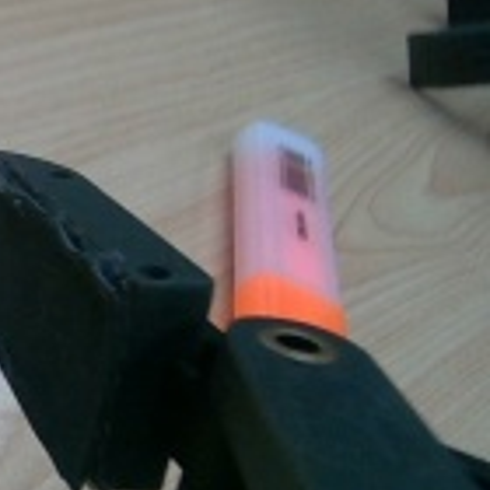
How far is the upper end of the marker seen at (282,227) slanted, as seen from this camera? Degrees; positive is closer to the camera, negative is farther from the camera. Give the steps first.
Ends: upper (273,121); lower (290,335)
Axis, lower to upper (right, down, forward): [-0.01, -0.64, 0.77]
Result: -52
